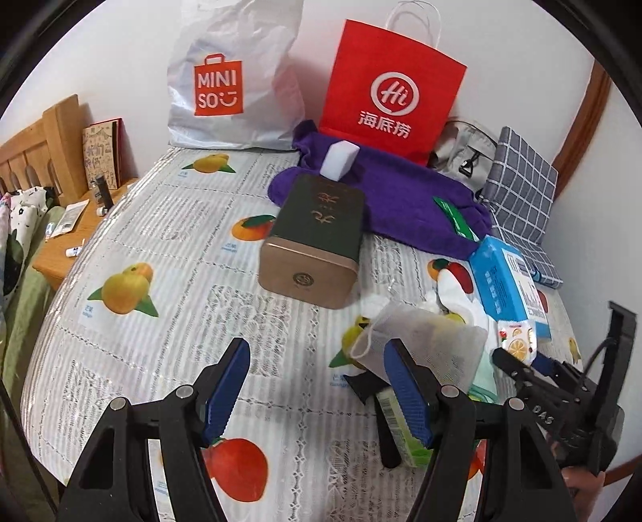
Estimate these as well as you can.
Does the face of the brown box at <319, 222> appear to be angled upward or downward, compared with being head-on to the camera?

Up.

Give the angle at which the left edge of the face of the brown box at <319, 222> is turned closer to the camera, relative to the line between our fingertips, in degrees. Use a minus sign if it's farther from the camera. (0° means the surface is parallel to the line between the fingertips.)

10

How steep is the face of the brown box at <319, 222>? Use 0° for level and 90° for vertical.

1°.

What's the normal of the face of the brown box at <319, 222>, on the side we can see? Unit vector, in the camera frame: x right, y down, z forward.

x=0.20, y=-0.63, z=-0.75

